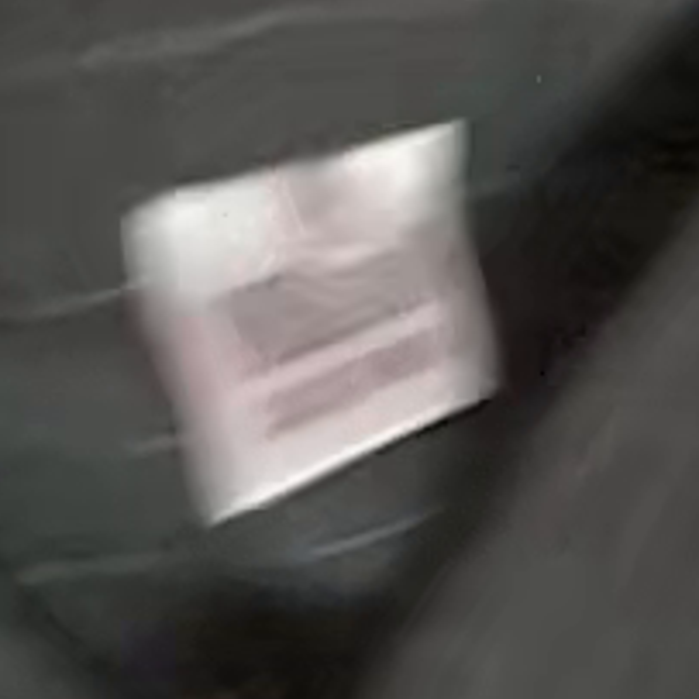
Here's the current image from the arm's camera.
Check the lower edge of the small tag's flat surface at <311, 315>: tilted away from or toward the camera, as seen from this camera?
Away from the camera

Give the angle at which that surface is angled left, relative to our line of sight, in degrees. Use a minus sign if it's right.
-39

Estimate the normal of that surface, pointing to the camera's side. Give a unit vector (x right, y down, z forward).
(0.62, 0.23, -0.75)

